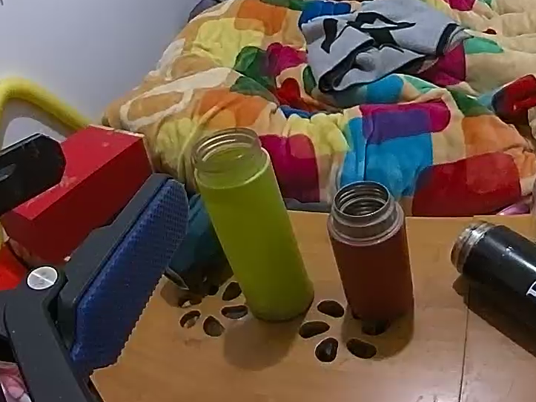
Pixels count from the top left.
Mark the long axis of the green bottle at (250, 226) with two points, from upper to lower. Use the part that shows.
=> (218, 131) and (288, 318)
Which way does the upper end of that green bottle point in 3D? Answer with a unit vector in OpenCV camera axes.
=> [-0.25, -0.80, -0.55]
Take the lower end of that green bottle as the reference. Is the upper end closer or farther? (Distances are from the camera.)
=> Closer.
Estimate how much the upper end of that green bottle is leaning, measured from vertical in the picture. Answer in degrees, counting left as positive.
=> 21
